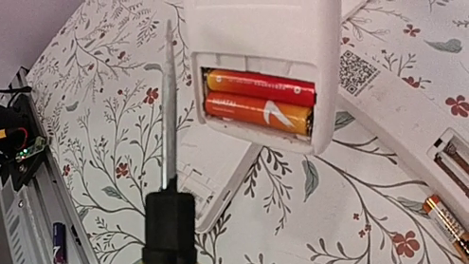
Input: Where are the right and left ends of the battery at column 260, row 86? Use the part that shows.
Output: column 316, row 96 and column 204, row 79
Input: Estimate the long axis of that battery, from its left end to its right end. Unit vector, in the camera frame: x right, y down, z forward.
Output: [0.85, 0.19, -0.49]
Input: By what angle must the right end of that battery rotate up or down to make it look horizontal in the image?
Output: turn it up by 9 degrees
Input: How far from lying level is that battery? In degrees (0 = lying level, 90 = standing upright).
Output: 3 degrees
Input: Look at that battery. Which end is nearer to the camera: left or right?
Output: the right end
